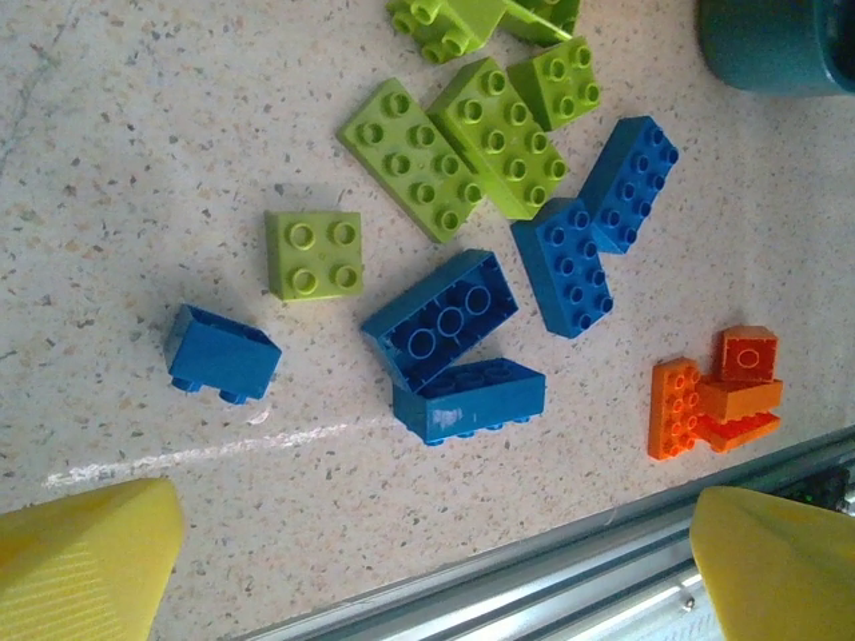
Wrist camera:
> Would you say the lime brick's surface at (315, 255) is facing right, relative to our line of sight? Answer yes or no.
Yes.
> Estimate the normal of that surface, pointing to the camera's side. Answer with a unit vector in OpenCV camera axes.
x=0.48, y=0.16, z=-0.86
